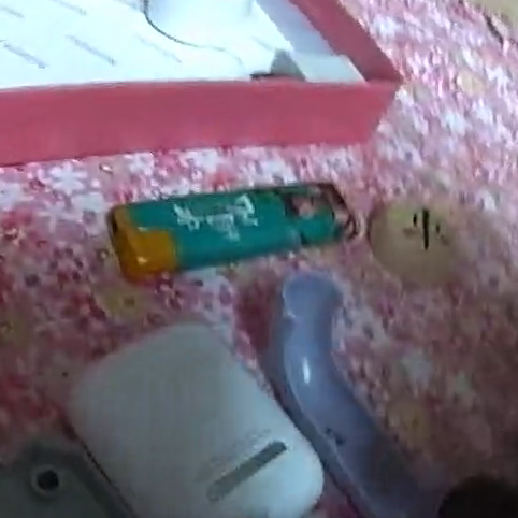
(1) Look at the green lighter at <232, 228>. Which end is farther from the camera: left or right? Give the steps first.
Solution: Ends: right <354, 209>; left <110, 249>
Axis, left to right (right, down, forward): [0.82, -0.16, 0.55]
Result: the right end
